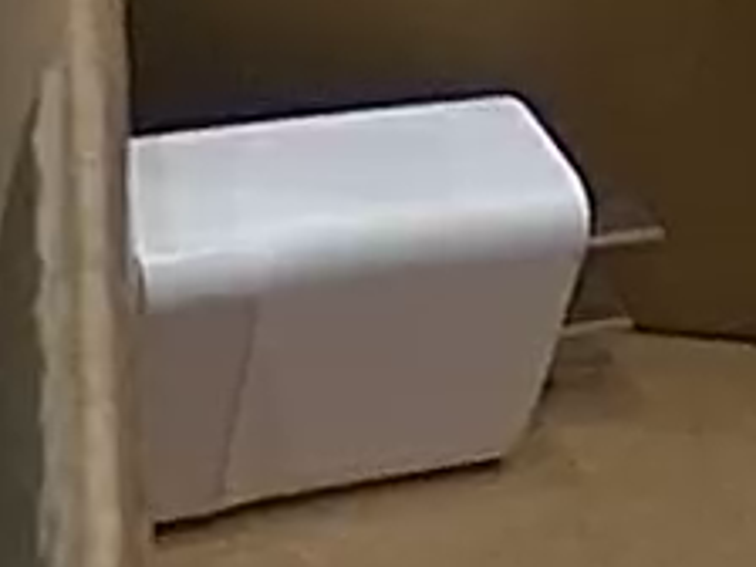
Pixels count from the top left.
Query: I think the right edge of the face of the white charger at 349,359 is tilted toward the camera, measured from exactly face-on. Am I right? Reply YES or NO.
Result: NO
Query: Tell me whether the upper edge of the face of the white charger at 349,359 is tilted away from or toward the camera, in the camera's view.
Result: Toward the camera
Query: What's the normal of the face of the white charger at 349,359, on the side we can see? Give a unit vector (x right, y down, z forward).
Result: (0.40, 0.62, -0.68)
